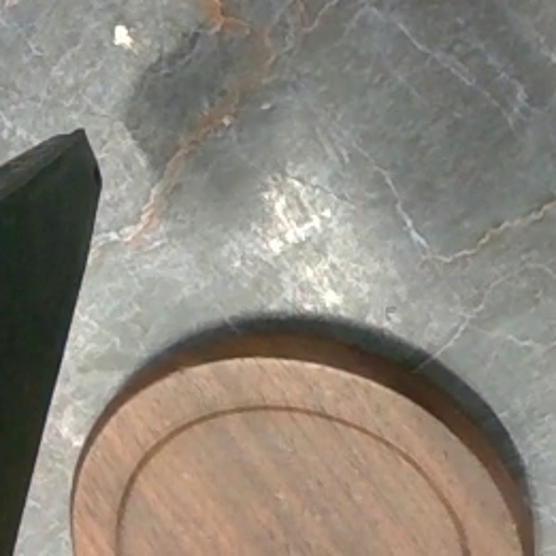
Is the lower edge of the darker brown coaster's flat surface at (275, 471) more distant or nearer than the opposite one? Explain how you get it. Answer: Normal (right, down, forward): (-0.23, 0.51, -0.83)
Result: more distant
